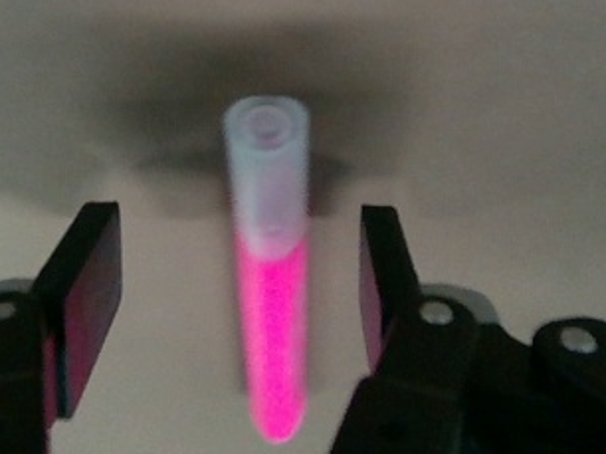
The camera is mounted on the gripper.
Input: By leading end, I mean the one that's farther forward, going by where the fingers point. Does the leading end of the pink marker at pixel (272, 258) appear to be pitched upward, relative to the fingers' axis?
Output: No
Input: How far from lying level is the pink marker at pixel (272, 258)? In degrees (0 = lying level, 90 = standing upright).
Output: 3°
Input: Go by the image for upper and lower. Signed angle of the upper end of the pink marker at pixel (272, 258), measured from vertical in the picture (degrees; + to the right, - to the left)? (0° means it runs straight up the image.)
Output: -3
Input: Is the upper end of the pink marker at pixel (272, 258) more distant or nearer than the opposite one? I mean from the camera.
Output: Nearer
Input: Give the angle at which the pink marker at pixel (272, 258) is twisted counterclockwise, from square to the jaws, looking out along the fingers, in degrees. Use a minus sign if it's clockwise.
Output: 0
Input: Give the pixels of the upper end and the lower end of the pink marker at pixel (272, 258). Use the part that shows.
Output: (264, 96) and (281, 442)
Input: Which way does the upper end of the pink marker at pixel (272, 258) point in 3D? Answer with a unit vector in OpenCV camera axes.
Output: x=0.00, y=-0.60, z=-0.80
